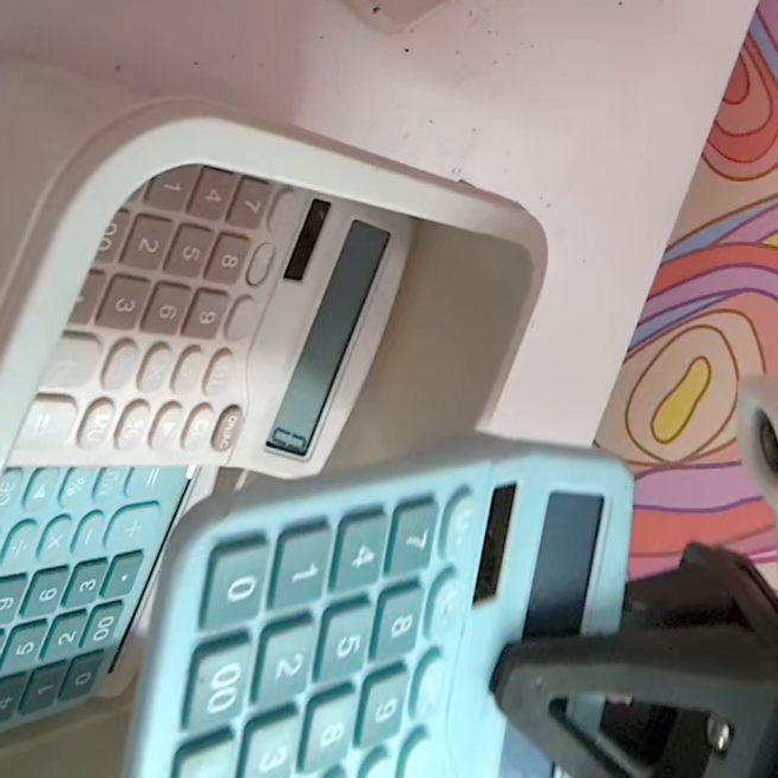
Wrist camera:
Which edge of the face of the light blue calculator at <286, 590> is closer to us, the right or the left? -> left
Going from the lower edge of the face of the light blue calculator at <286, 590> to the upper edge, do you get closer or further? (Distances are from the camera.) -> closer
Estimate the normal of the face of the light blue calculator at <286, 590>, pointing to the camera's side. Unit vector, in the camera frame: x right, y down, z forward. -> (0.47, 0.40, -0.79)
